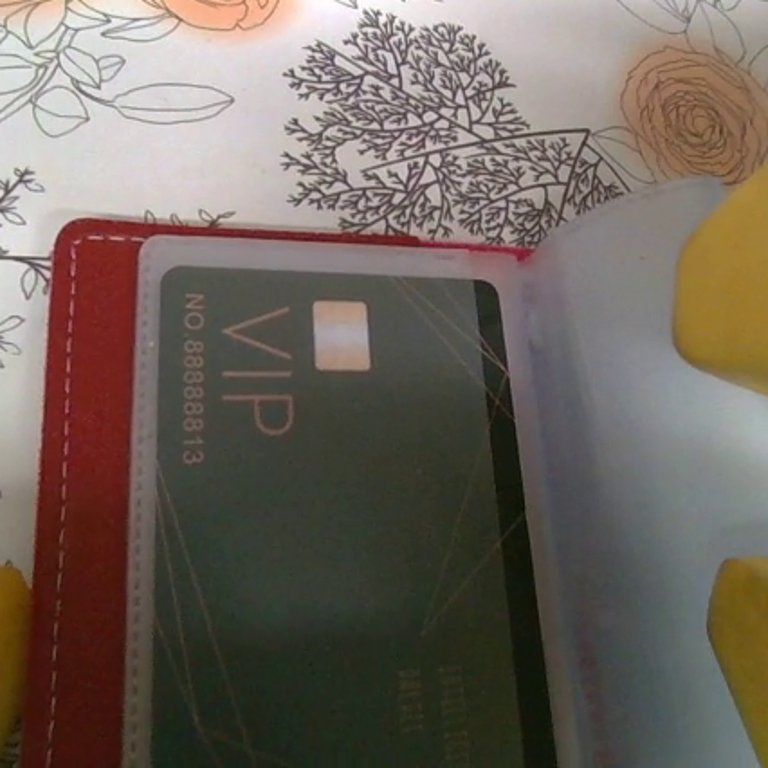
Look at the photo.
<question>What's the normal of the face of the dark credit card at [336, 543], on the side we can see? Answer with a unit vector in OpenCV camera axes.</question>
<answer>[0.24, -0.20, -0.95]</answer>
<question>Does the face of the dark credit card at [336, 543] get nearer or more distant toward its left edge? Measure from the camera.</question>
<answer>nearer</answer>
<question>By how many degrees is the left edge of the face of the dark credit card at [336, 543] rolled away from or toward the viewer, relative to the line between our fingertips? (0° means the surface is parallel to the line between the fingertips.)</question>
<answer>13° toward the viewer</answer>
